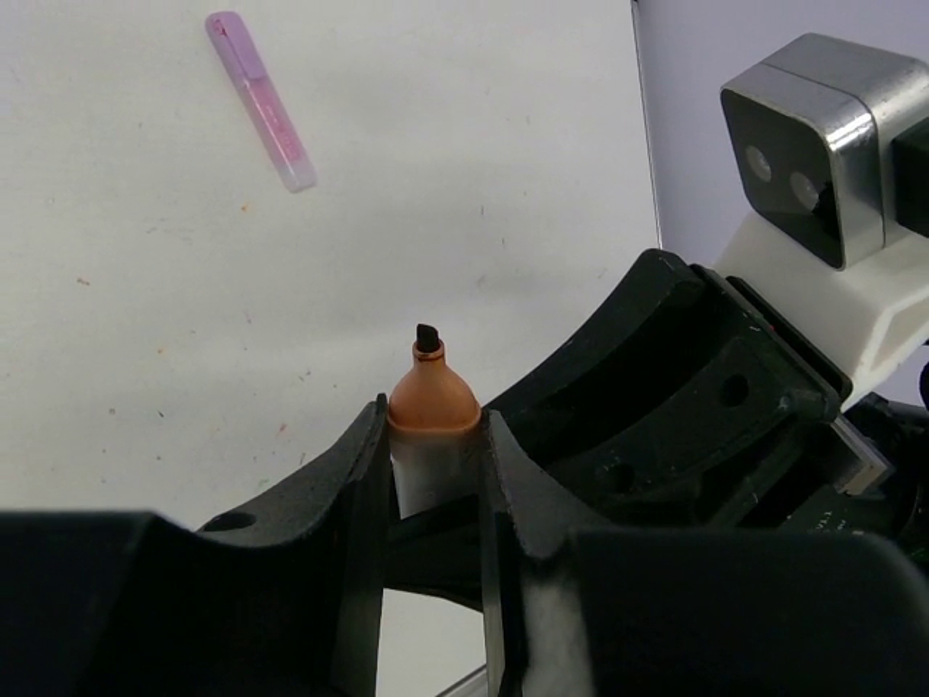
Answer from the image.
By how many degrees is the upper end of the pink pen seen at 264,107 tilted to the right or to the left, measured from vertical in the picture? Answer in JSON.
{"direction": "left", "degrees": 27}
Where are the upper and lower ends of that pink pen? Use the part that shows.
216,12 and 305,189
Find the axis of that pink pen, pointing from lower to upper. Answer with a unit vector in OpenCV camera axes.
x=-0.39, y=-0.86, z=-0.34
